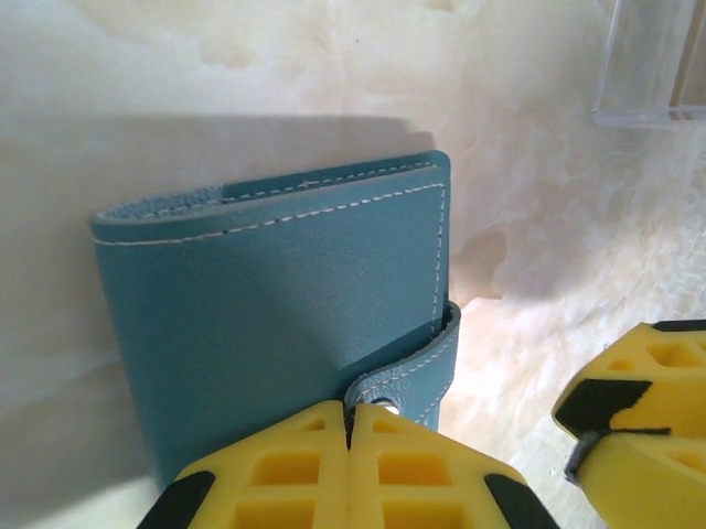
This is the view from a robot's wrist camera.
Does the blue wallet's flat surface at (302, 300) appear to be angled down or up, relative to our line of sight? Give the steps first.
Normal (right, down, forward): x=0.61, y=0.24, z=-0.76
Result: Down
